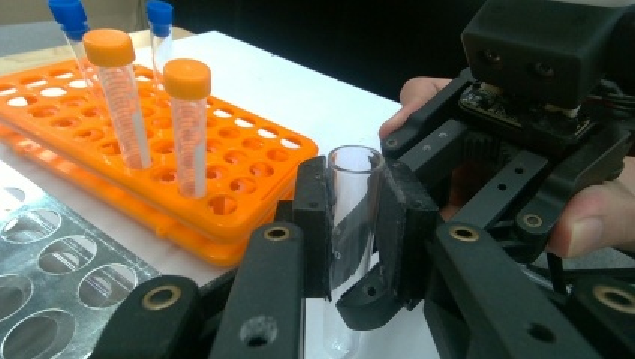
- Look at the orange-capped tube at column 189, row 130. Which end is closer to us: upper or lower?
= the upper end
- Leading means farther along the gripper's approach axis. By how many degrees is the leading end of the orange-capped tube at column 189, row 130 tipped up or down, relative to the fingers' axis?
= down by 62°
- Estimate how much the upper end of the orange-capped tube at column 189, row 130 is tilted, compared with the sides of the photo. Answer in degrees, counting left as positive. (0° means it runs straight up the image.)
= 1
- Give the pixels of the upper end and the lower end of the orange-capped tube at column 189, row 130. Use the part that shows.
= column 187, row 59 and column 191, row 197
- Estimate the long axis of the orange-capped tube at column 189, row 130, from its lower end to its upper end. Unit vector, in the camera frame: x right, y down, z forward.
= [0.25, -0.68, -0.69]
